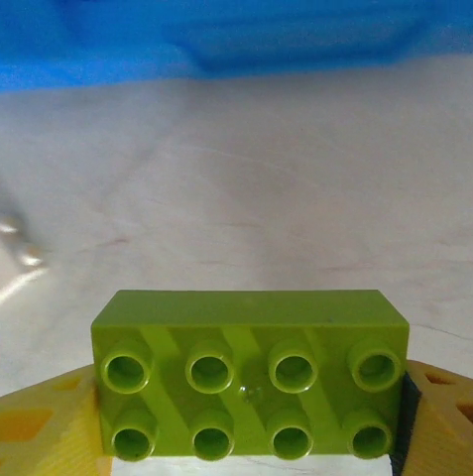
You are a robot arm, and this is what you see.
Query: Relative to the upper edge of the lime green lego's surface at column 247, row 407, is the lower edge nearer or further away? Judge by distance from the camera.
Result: further away
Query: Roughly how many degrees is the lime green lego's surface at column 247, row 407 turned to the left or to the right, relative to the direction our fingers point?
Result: 2 degrees right
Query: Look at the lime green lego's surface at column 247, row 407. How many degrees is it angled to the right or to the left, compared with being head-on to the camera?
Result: 2 degrees right
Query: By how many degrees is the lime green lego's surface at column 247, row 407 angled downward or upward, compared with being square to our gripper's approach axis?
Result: 16 degrees up
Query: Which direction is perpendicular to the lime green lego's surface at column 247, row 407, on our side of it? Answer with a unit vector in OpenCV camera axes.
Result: [-0.01, 0.18, -0.98]
